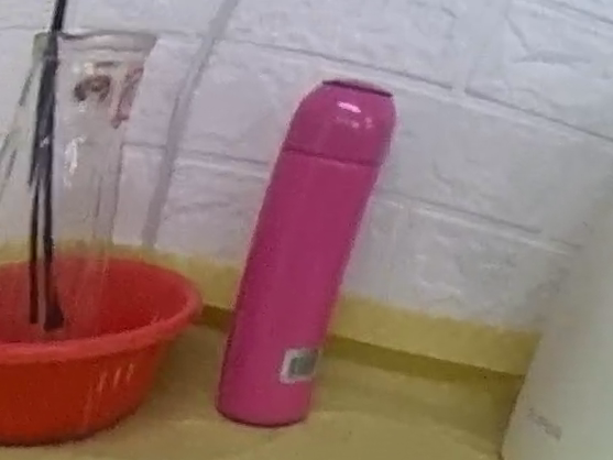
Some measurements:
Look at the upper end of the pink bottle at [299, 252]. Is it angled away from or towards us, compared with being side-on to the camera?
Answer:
towards
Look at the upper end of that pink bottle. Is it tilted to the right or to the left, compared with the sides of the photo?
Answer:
right
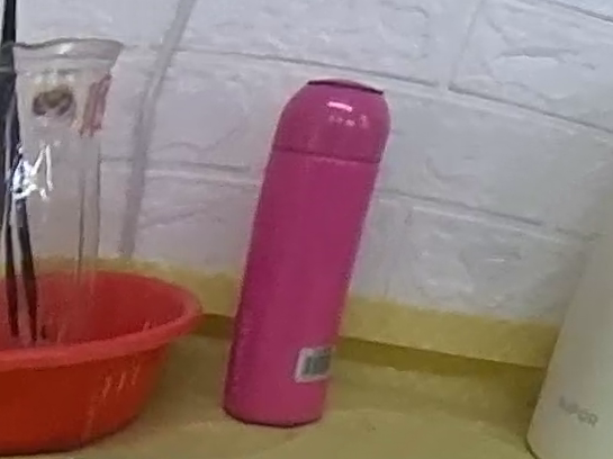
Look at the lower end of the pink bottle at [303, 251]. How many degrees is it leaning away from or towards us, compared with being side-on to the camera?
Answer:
8° away
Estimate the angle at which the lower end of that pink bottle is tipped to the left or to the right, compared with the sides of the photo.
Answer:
14° left
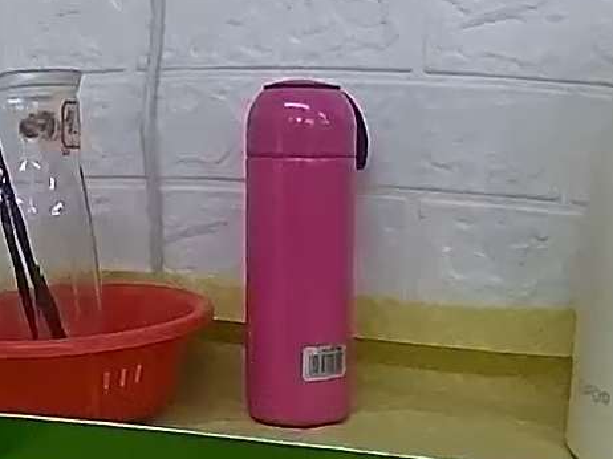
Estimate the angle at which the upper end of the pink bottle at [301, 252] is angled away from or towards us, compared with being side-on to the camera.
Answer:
6° towards
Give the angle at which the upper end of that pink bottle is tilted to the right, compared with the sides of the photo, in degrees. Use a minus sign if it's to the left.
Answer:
1
